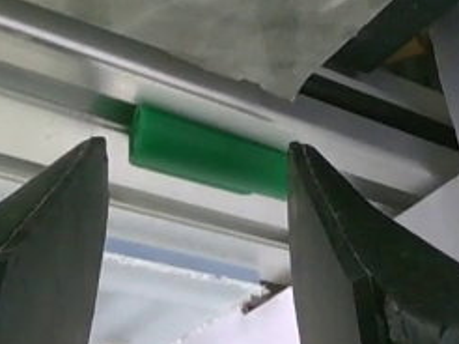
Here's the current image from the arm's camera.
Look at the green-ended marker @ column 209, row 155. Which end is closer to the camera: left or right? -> the left end
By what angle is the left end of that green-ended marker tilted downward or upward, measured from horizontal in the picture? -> upward by 17 degrees
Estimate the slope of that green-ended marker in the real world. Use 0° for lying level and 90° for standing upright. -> 2 degrees
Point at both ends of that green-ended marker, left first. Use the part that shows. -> column 129, row 131 and column 290, row 179
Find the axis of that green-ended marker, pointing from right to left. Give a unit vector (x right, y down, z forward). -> [-0.81, -0.23, -0.54]
